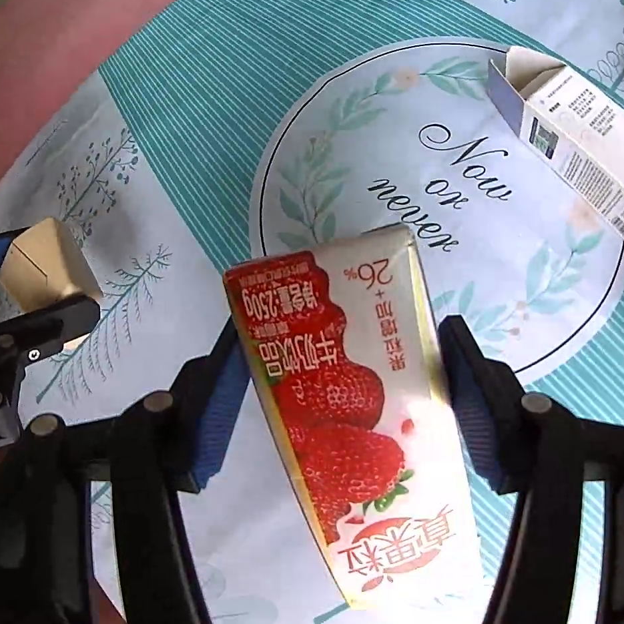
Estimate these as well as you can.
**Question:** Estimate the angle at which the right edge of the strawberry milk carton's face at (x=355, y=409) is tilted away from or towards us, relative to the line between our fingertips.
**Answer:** towards by 1 degree

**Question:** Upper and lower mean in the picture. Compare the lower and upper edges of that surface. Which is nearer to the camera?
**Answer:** upper

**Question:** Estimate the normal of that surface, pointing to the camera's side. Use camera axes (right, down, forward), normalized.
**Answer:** [-0.10, 0.16, -0.98]

